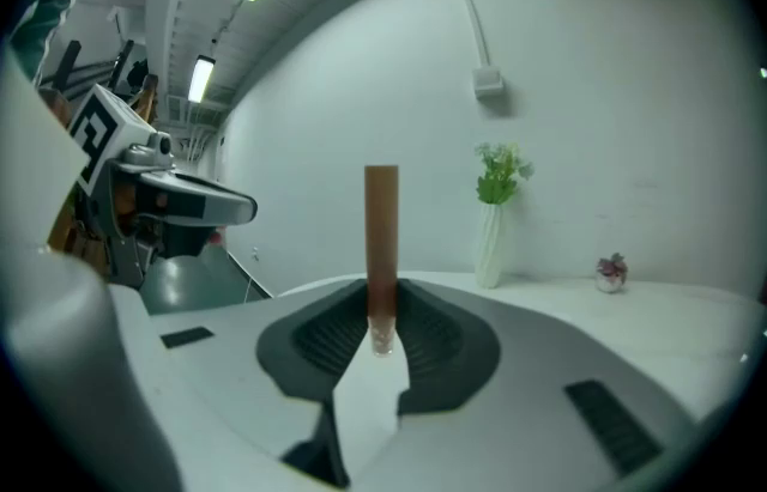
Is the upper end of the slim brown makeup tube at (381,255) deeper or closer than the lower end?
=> Closer.
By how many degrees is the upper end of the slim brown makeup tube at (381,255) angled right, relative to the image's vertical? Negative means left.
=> -1
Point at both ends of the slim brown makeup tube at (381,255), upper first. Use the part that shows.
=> (381,165) and (382,354)
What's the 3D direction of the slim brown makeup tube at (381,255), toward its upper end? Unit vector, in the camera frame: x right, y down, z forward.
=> x=0.00, y=-0.89, z=-0.46
